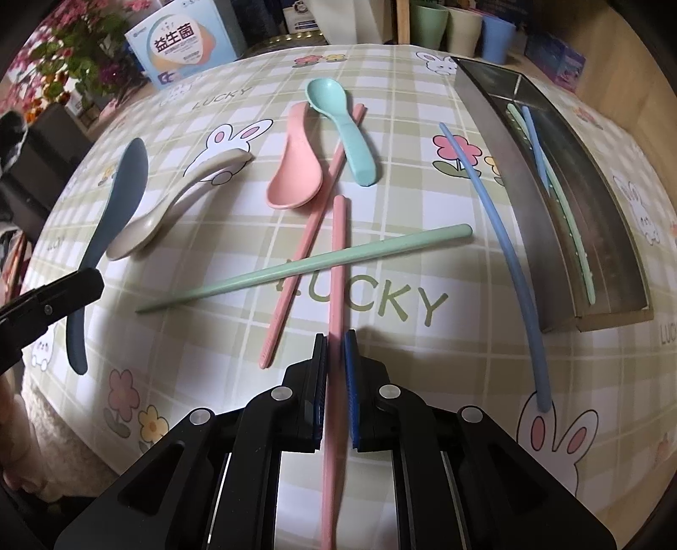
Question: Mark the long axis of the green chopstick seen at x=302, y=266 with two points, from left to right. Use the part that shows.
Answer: x=136, y=310 and x=472, y=228

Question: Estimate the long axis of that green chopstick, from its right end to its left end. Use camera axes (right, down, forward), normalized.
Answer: [-0.97, 0.23, 0.06]

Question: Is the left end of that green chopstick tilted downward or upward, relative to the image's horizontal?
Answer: Downward

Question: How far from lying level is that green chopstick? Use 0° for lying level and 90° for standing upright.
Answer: 2 deg

